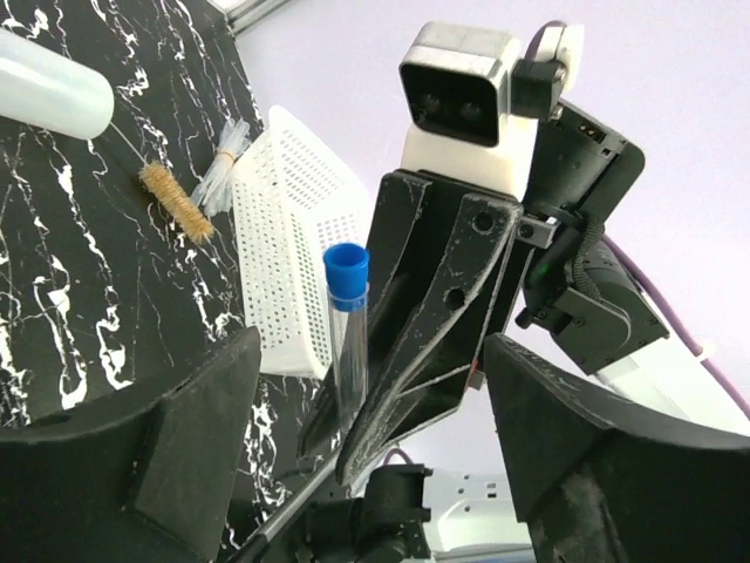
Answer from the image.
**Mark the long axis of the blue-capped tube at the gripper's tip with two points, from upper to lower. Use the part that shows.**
347,243 and 351,431

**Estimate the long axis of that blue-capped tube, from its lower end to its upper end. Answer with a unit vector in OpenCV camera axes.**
[0.02, -0.76, -0.65]

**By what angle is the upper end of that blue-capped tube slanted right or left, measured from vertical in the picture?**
left by 1°

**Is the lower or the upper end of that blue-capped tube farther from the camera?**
lower

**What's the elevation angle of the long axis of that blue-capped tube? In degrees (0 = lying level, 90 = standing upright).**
29°

